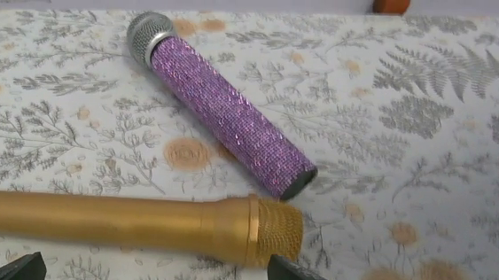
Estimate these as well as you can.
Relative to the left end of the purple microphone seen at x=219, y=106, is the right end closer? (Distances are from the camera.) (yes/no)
Yes

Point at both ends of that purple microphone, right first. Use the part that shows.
x=302, y=188 and x=132, y=21

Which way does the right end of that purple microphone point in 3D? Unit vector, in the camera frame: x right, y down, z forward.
x=0.63, y=0.63, z=-0.46

